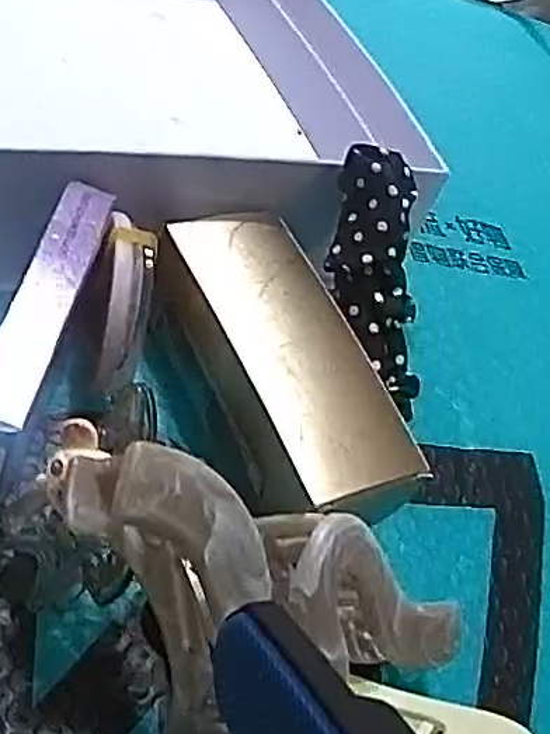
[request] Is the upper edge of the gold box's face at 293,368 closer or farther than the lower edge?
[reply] Farther.
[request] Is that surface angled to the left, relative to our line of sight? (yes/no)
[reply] No.
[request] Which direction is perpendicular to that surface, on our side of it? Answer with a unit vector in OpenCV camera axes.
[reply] x=0.39, y=-0.58, z=-0.71
